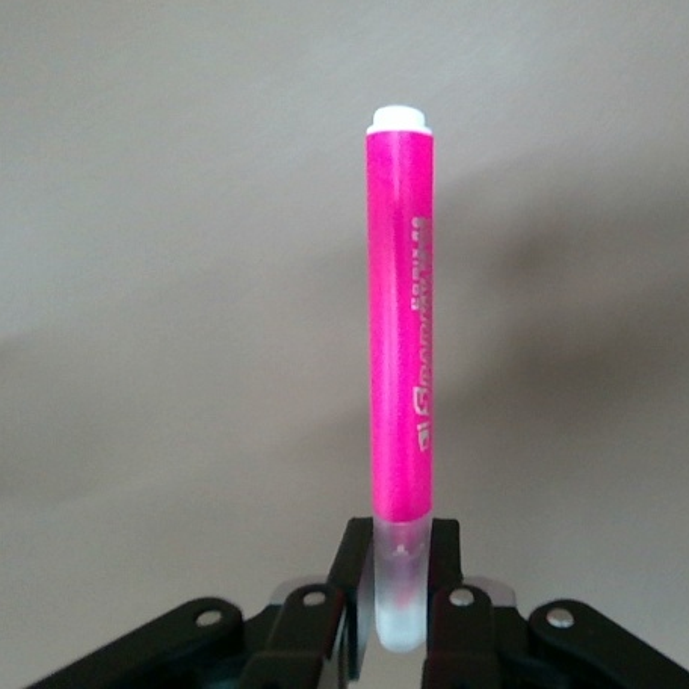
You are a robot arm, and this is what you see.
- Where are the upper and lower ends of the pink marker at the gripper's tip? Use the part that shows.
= column 403, row 106 and column 400, row 650
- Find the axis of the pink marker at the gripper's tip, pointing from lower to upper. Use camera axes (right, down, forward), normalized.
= x=-0.02, y=-0.95, z=-0.31
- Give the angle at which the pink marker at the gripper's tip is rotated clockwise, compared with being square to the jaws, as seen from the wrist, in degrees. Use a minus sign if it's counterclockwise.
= 3
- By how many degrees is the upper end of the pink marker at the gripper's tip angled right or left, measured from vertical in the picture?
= 0°
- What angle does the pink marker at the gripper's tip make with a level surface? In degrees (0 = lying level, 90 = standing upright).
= 2°
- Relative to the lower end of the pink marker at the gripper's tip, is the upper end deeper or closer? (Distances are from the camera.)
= closer
